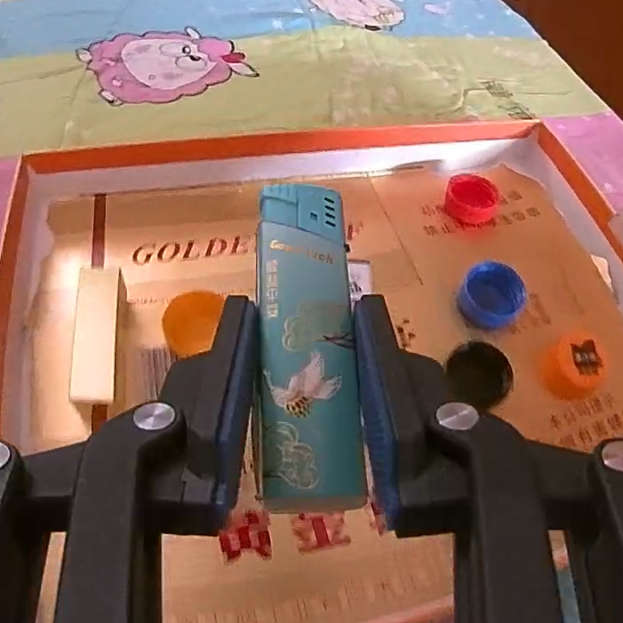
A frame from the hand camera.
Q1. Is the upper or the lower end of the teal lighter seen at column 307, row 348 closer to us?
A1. Lower.

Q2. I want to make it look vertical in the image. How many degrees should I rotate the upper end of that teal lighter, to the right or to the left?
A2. Turn it 3 degrees right.

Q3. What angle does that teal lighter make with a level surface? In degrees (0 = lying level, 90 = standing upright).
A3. 7 degrees.

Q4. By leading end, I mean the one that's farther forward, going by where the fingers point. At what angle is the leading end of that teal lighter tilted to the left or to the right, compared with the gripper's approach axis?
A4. 3 degrees left.

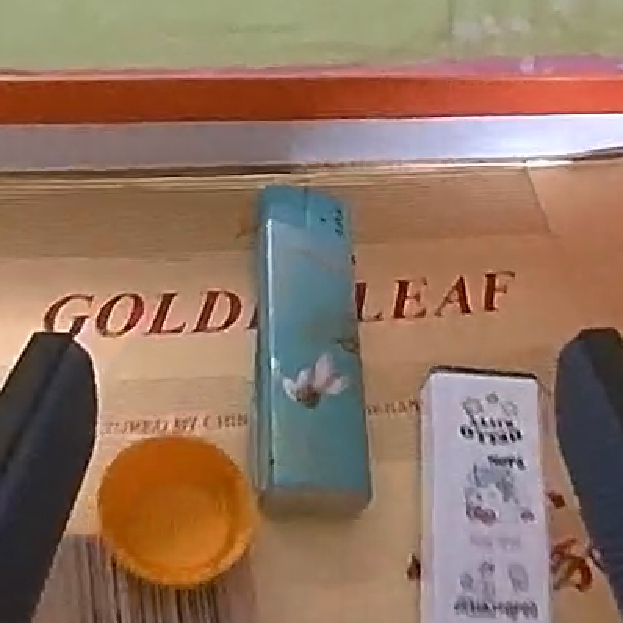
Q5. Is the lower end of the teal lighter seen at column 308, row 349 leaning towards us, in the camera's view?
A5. Yes.

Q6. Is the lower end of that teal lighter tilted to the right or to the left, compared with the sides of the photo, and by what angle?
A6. 2 degrees right.

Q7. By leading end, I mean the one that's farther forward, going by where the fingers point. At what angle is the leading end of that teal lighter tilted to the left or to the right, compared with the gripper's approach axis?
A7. 2 degrees left.

